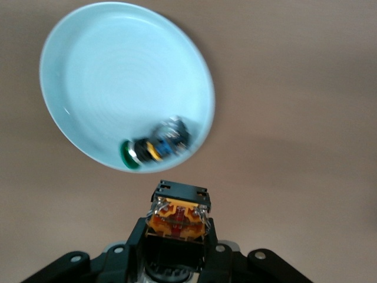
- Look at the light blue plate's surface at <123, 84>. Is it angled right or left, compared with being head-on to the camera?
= left
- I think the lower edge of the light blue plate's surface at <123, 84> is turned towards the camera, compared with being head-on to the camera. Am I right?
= no
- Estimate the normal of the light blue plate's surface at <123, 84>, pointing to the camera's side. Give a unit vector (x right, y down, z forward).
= (-0.08, 0.48, -0.87)
